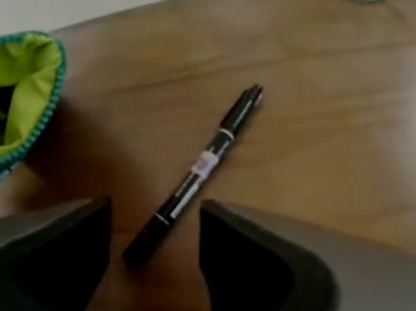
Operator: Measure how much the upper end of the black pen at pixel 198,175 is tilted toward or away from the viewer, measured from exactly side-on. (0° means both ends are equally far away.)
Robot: 21 degrees away from the viewer.
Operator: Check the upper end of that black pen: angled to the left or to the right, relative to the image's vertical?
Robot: To the right.
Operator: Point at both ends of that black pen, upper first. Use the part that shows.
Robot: 257,85 and 128,264
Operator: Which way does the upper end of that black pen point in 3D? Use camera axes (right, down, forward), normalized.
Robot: [0.53, -0.76, 0.38]
